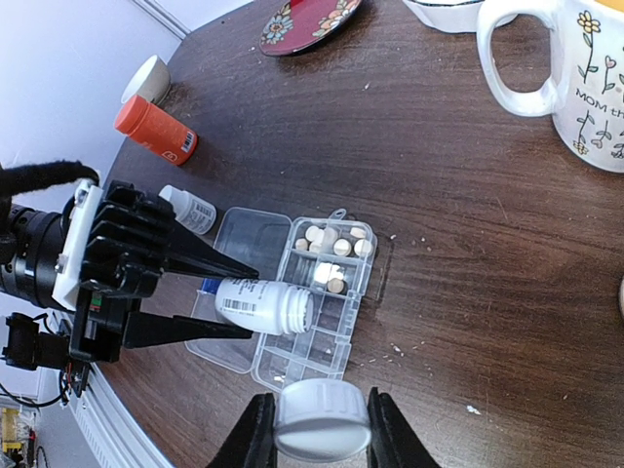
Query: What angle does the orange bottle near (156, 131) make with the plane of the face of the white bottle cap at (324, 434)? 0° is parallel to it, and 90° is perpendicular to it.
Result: 37 degrees.
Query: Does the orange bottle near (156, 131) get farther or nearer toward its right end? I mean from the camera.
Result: Farther.
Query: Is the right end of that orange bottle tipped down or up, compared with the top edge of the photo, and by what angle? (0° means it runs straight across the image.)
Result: 35 degrees down.
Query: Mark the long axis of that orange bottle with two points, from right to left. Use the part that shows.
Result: (191, 155) and (122, 107)
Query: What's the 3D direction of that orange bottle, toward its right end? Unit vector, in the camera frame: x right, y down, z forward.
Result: x=0.51, y=0.36, z=0.78
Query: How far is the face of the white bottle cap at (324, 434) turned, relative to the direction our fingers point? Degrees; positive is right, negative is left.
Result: 2
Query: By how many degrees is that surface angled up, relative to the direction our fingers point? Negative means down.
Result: 4
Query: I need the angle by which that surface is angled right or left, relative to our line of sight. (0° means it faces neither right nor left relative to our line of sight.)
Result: 5 degrees right.
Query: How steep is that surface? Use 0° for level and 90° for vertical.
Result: 52 degrees.
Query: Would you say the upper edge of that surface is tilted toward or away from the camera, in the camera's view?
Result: Toward.
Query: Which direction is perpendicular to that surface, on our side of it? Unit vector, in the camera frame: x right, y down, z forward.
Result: x=0.02, y=0.35, z=-0.94
